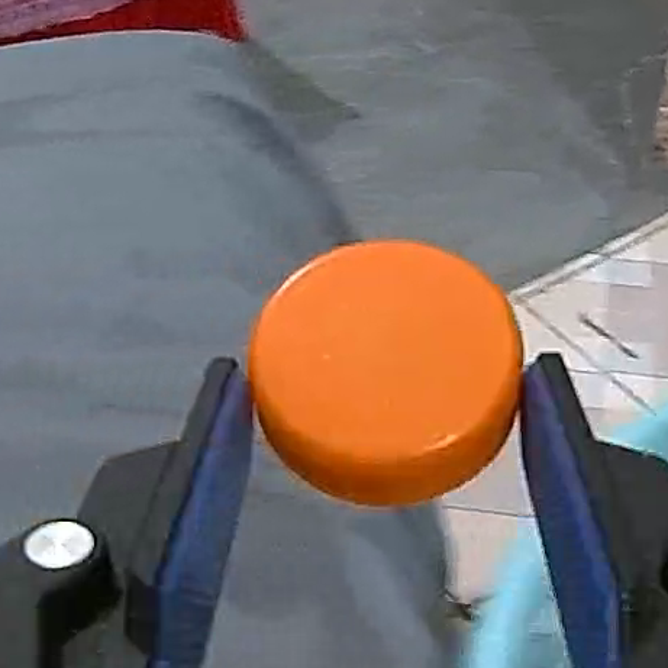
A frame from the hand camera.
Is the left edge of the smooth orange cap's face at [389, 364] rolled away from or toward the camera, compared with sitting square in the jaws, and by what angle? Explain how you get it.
Normal (right, down, forward): [-0.13, -0.52, -0.84]
Line between the fingertips: [1.00, 0.01, -0.05]
Result: away from the camera by 5 degrees
